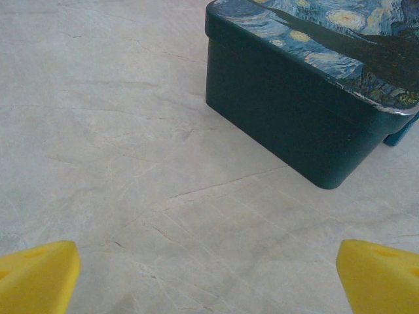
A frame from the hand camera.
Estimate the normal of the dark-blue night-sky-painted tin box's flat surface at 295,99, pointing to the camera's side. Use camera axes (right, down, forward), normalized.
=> [-0.71, 0.58, -0.40]
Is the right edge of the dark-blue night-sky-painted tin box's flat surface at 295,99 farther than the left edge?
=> no
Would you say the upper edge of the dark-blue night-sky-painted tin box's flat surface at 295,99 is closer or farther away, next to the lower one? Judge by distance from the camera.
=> closer
